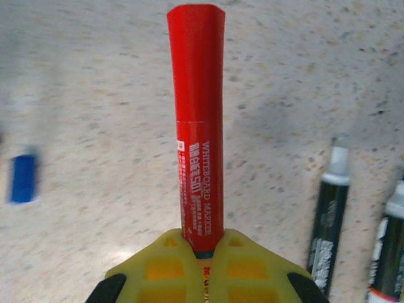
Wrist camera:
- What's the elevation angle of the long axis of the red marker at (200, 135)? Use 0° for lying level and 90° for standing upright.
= 7°
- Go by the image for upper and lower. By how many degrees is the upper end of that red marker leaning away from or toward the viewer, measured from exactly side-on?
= 11° toward
